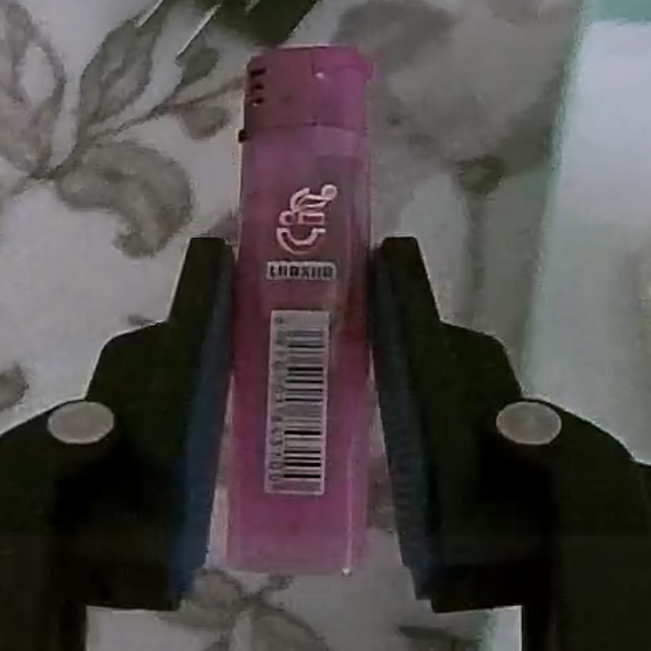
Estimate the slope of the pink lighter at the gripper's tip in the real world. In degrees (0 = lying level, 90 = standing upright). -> 3°
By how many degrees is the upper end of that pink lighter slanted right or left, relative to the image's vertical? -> 3° right
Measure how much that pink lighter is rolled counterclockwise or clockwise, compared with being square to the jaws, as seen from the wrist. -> 3° clockwise
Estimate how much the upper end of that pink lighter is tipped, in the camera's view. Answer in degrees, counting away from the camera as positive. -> 2
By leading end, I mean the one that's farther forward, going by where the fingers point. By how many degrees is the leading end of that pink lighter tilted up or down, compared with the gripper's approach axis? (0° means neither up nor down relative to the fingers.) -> 55° up
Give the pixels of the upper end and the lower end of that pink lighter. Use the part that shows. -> (311, 46) and (287, 577)
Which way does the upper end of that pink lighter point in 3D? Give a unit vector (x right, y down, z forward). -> [0.04, -1.00, 0.03]
